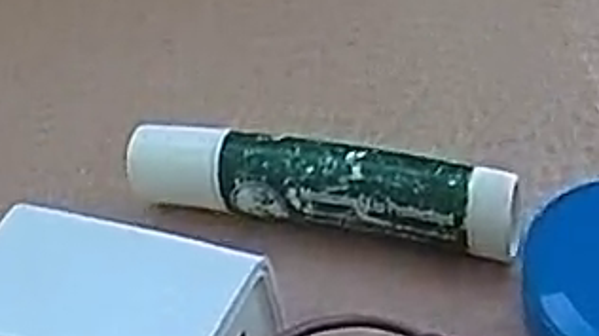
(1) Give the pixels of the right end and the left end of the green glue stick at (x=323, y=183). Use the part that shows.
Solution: (x=516, y=222) and (x=127, y=159)
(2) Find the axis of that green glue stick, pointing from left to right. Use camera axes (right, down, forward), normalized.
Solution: [0.94, 0.09, -0.33]
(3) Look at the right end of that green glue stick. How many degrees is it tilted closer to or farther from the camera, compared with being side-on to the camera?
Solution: 19 deg closer to the camera
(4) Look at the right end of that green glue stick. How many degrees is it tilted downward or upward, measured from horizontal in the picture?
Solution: 9 deg downward
